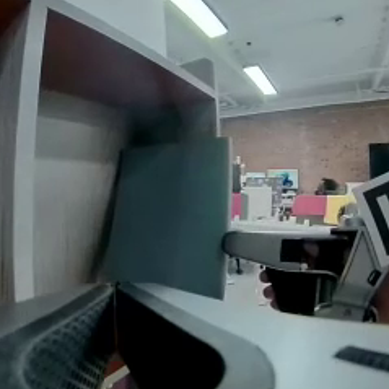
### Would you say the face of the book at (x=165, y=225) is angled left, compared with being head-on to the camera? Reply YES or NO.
YES

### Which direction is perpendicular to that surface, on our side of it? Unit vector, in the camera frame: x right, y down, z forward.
x=-0.34, y=-0.18, z=-0.92

